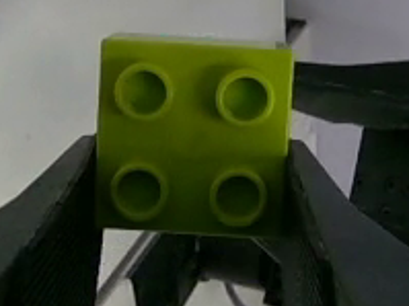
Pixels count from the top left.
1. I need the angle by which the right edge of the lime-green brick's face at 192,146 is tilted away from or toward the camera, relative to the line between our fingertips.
0°
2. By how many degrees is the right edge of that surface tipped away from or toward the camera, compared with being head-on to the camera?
toward by 2°
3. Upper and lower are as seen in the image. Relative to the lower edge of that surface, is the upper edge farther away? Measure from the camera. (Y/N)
N
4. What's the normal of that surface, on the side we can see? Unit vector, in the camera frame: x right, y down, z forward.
x=-0.02, y=0.15, z=-0.99
